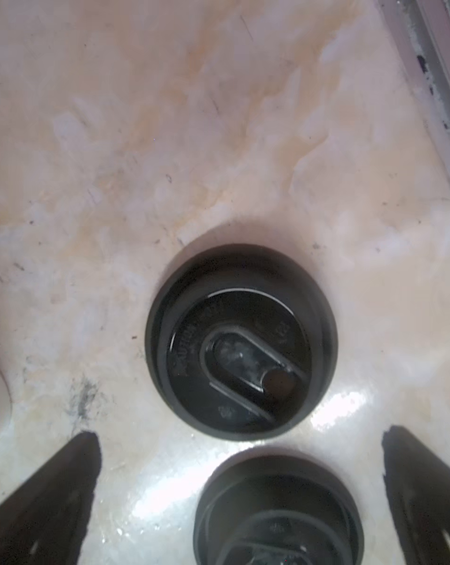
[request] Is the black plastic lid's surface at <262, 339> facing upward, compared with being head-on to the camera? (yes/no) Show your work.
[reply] Normal (right, down, forward): x=-0.05, y=0.21, z=-0.98
Result: No
